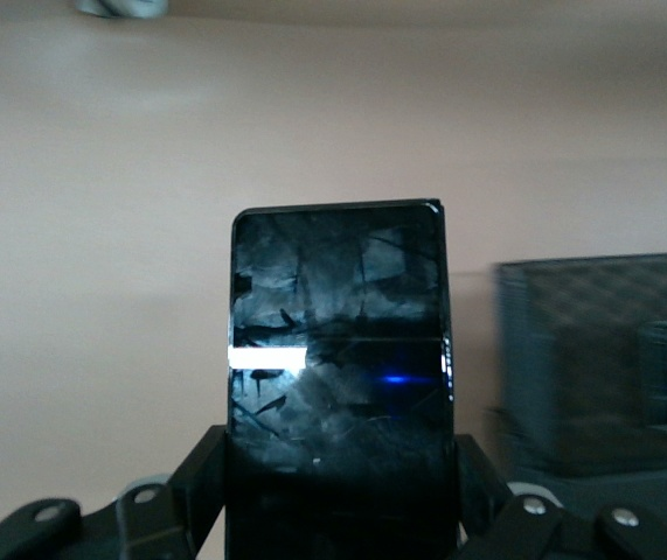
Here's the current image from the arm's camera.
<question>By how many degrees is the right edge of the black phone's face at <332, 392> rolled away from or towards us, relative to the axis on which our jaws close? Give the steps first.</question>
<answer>Normal (right, down, forward): x=-0.23, y=-0.13, z=-0.97
Line between the fingertips: x=1.00, y=-0.01, z=-0.09
Result: towards by 8°</answer>
